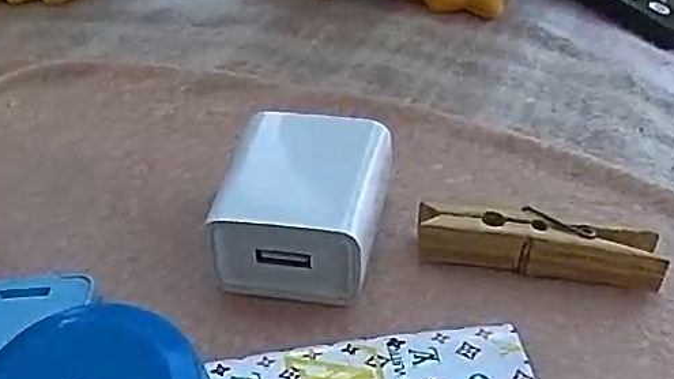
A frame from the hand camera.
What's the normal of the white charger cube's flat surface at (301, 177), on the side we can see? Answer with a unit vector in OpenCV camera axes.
[0.02, -0.78, -0.62]
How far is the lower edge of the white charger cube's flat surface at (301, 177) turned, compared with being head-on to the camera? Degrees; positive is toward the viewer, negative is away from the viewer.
52
